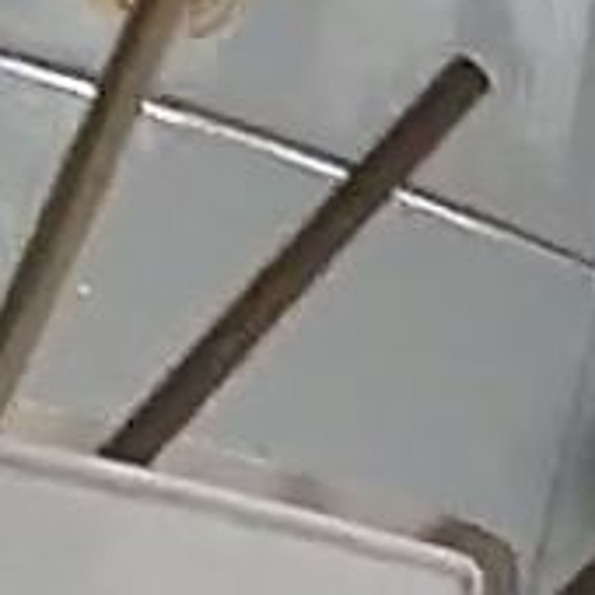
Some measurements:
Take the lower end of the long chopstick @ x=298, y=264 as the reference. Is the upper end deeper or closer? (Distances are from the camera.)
deeper
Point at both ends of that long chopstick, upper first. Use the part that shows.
x=479, y=65 and x=116, y=468
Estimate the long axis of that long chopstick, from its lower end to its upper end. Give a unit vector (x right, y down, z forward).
(0.65, -0.74, 0.15)
